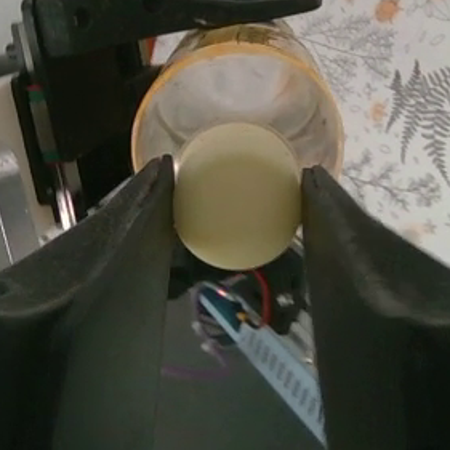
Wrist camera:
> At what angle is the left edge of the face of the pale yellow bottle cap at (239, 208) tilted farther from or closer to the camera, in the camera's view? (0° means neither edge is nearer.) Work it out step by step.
Normal (right, down, forward): [0.01, 0.45, -0.89]
Result: Closer by 2 deg
